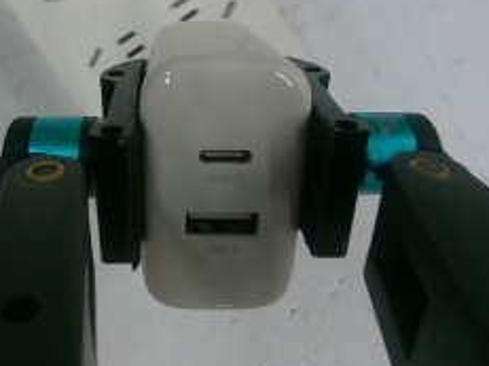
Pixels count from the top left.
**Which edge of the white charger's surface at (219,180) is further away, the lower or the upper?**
the lower edge

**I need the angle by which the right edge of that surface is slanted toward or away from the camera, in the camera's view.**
5 degrees away from the camera

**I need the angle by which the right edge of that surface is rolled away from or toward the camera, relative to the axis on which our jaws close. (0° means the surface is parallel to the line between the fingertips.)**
1 degree toward the camera

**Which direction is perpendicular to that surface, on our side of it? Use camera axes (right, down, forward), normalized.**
[0.13, 0.41, -0.90]

